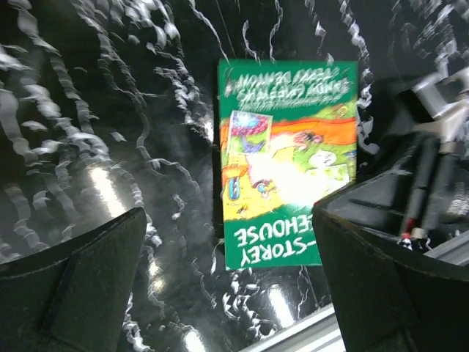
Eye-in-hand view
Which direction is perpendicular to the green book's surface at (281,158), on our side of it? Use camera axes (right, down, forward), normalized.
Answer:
x=0.12, y=0.11, z=-0.99
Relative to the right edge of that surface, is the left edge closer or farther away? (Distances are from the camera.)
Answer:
closer
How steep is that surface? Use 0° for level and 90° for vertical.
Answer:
8 deg
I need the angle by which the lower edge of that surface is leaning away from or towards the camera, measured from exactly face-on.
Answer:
3 deg away from the camera
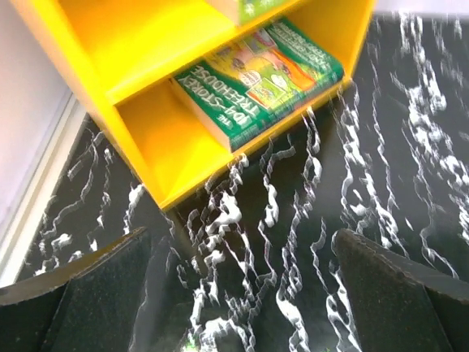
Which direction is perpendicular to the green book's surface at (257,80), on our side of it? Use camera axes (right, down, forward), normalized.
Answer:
x=-0.02, y=-0.45, z=-0.89
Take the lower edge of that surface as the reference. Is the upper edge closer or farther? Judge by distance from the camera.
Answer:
farther
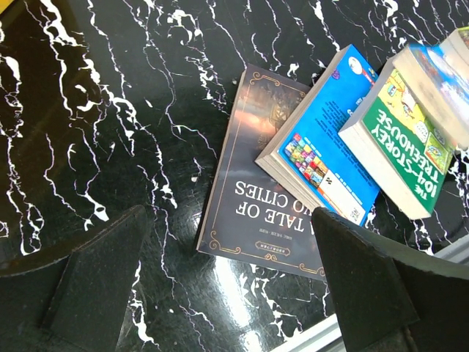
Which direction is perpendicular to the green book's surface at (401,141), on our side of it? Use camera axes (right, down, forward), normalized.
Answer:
x=0.42, y=-0.22, z=-0.88
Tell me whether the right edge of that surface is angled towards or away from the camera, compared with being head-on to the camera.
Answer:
away from the camera
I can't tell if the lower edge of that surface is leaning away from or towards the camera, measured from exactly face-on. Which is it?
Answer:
towards the camera
